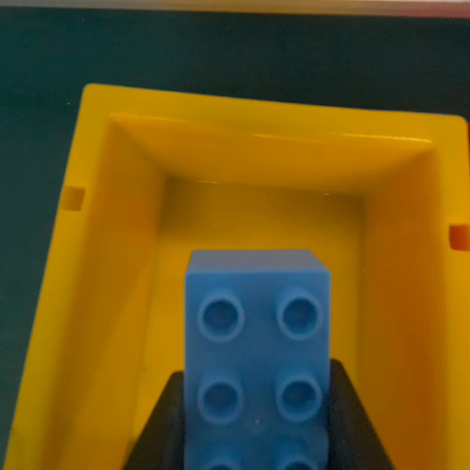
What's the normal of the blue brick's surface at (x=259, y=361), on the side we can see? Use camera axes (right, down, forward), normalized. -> (0.00, 0.16, -0.99)
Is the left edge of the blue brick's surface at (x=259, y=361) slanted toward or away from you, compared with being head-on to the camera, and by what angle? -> 4 degrees toward me.
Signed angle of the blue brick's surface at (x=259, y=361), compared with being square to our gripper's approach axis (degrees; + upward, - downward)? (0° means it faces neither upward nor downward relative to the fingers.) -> 27
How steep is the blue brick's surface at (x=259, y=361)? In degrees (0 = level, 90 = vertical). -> 13 degrees.
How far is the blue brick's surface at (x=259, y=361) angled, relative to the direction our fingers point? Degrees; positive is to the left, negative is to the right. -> -1
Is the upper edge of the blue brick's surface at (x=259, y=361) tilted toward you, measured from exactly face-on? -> Yes.
